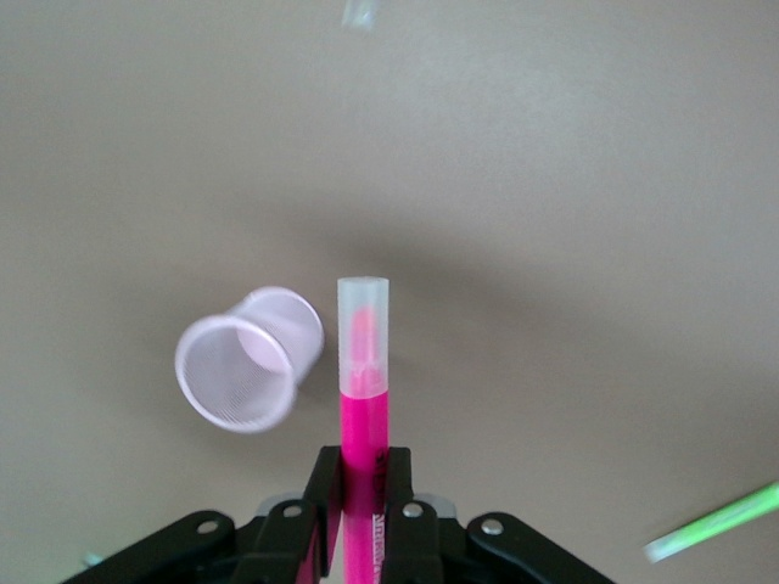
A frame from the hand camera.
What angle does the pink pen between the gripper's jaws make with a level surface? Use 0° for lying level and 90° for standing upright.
10°.
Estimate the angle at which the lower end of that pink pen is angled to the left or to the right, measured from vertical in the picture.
1° to the right.
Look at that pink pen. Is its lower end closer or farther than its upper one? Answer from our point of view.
Farther.
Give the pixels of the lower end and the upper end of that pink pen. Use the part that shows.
(365, 583) and (362, 277)
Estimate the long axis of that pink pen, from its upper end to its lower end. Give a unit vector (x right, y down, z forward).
x=0.00, y=0.99, z=0.11
